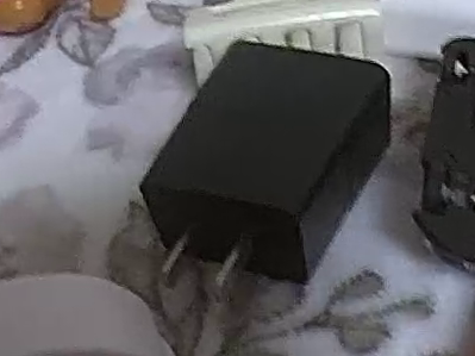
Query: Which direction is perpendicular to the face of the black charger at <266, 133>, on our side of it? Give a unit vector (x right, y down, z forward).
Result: x=-0.18, y=-0.64, z=-0.74
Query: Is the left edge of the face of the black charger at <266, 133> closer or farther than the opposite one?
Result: farther
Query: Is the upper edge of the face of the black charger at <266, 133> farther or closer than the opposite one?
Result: farther
